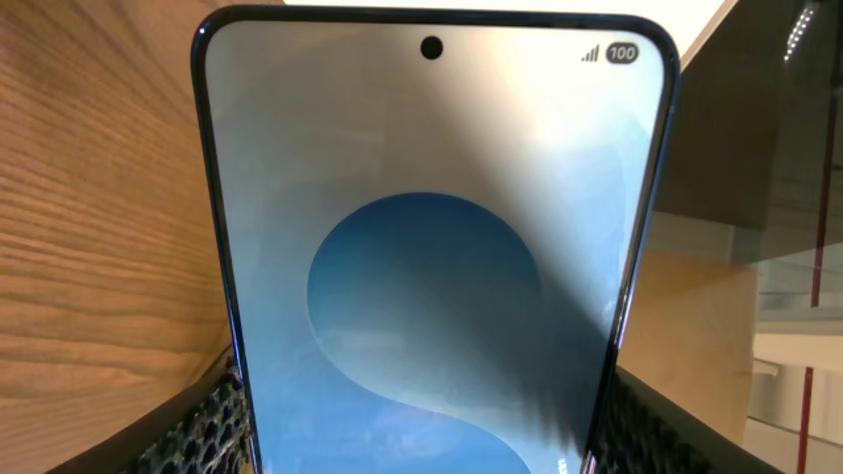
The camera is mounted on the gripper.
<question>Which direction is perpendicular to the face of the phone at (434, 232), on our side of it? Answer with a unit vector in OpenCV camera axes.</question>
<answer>(-0.03, 0.33, -0.94)</answer>
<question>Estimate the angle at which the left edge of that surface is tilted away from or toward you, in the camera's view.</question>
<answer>0 degrees</answer>
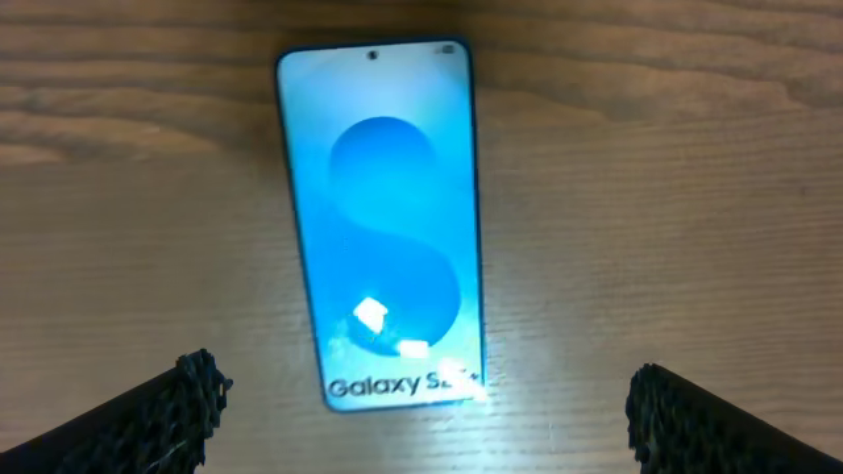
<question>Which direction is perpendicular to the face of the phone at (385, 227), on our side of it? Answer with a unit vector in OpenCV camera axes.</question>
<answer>(0.05, 0.25, -0.97)</answer>
